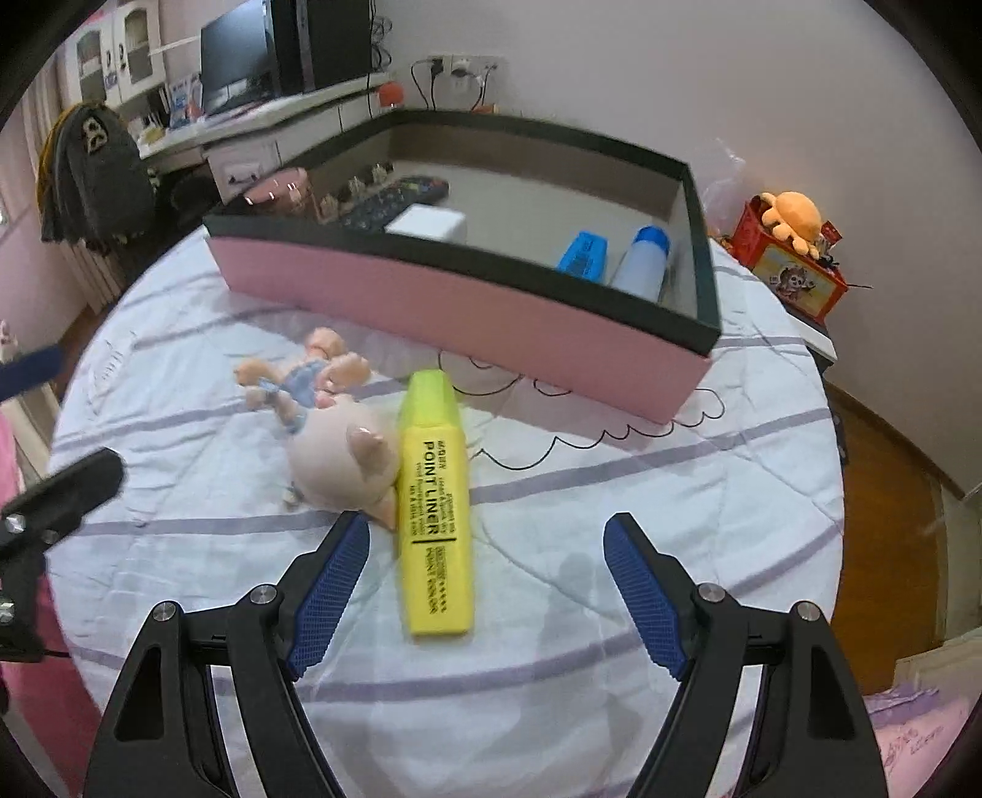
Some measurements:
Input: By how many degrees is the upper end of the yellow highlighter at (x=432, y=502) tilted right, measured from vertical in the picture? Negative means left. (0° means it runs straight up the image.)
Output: -2
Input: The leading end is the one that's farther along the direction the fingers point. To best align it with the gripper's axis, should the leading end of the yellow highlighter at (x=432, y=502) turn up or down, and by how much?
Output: Turn it 45° down
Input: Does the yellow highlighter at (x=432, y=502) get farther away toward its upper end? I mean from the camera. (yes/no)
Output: Yes
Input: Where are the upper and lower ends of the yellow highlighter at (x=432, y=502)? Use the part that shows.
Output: (x=430, y=369) and (x=439, y=634)
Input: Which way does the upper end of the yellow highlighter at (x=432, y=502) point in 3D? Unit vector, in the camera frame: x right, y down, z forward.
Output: (-0.09, -0.83, 0.55)
